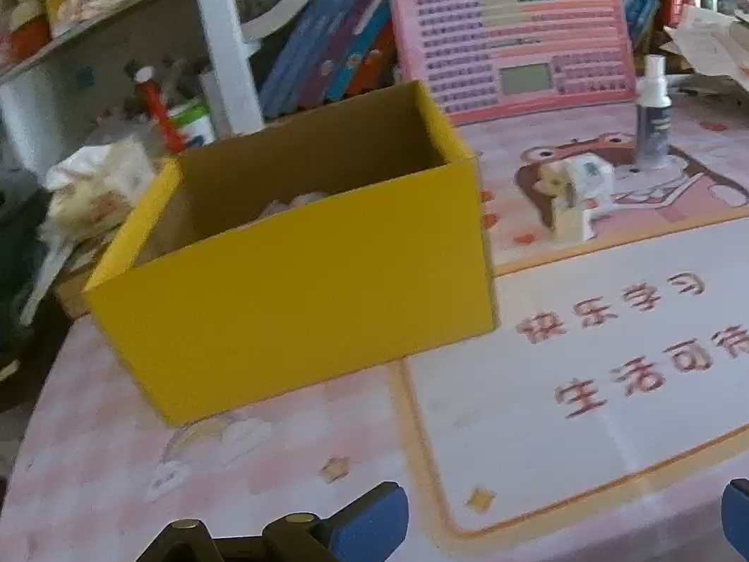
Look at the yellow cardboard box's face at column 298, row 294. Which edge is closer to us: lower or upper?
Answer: upper
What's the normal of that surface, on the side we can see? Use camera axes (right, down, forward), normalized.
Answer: [0.09, 0.54, -0.83]
